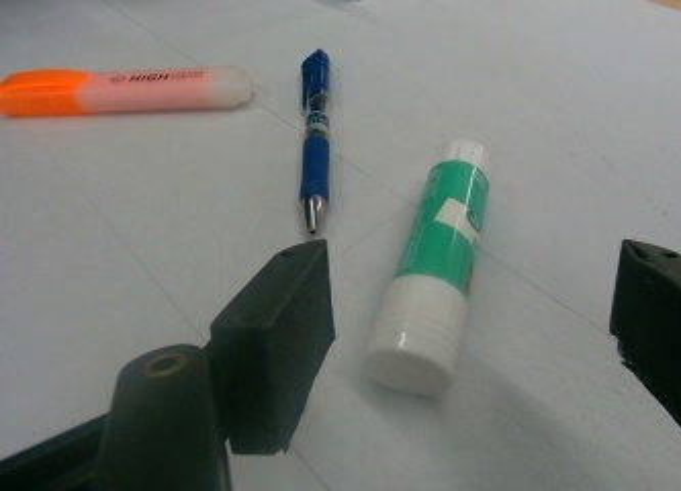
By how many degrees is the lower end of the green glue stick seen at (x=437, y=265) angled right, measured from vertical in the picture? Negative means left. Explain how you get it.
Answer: Ends: lower (x=400, y=389); upper (x=473, y=142)
Result: -17
